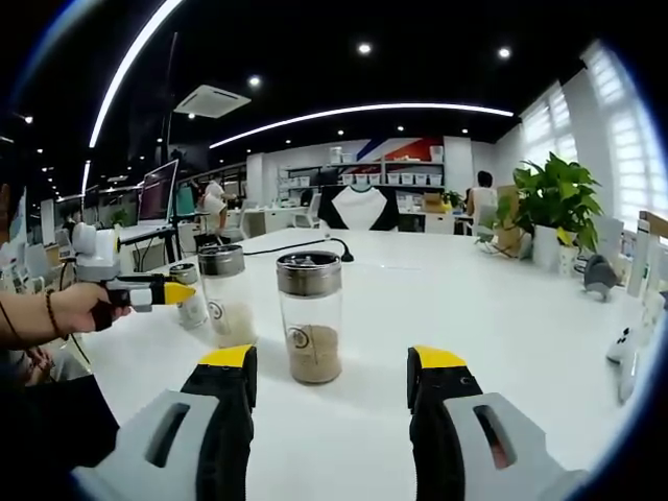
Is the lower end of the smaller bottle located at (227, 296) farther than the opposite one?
yes
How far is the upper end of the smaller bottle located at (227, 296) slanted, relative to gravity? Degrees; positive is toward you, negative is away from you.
-1
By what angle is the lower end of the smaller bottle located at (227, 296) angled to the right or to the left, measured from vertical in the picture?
9 deg right
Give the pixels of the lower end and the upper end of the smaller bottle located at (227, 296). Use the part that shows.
(237, 346) and (221, 246)
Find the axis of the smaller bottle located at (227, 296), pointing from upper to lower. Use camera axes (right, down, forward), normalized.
x=-0.01, y=0.98, z=0.19
